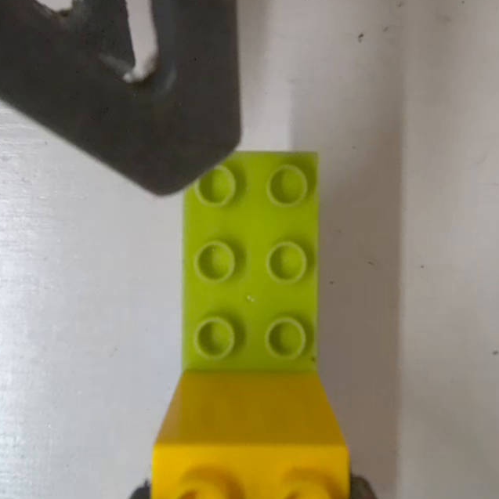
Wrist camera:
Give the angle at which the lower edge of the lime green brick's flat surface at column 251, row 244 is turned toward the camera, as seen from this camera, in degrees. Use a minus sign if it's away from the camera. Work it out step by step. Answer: Normal (right, down, forward): (0.13, -0.01, -0.99)
Result: 1
